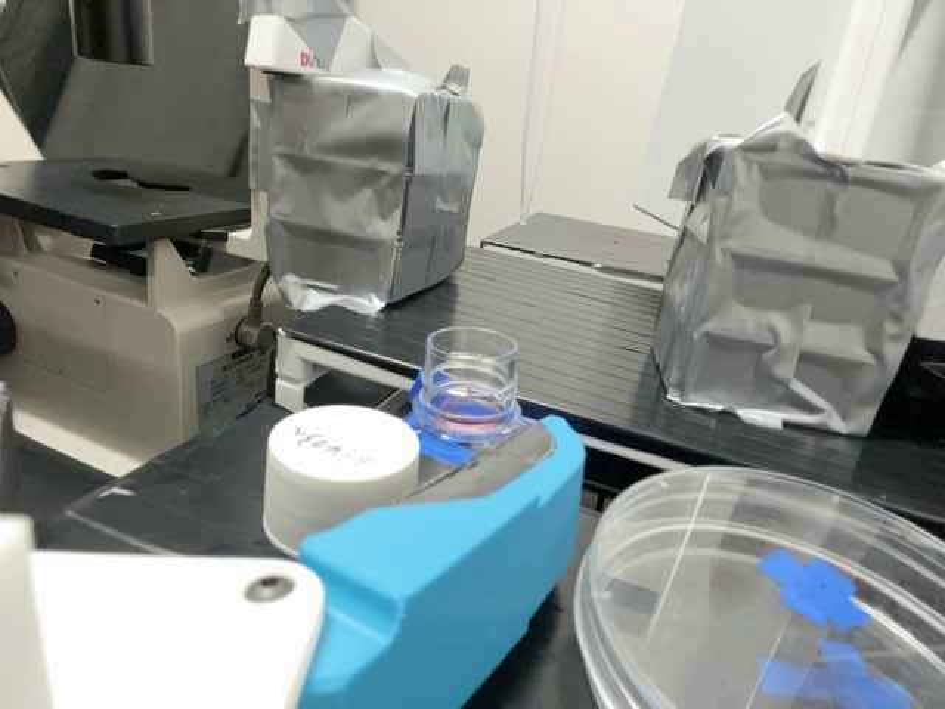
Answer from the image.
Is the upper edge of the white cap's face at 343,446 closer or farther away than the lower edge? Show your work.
Normal (right, down, forward): x=0.14, y=-0.89, z=-0.43
Result: Farther away
